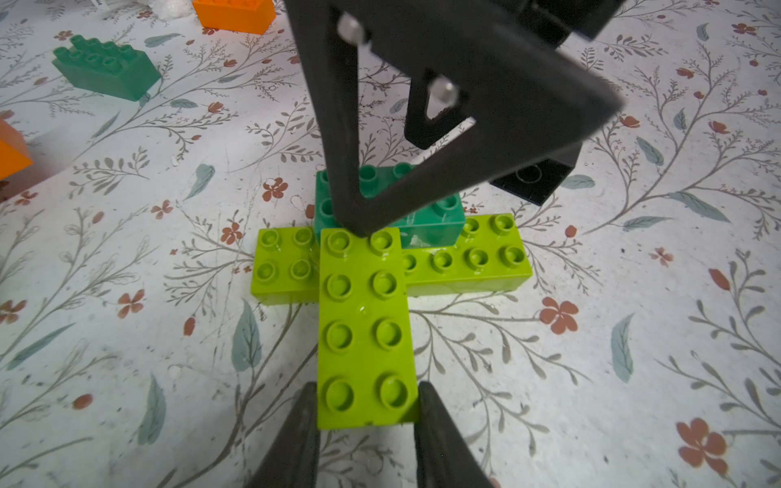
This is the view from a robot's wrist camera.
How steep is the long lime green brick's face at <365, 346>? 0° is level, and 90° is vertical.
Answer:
3°
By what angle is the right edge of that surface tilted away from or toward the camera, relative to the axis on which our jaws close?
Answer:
2° away
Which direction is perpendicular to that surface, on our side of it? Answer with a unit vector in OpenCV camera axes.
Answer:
(0.09, -0.45, -0.89)
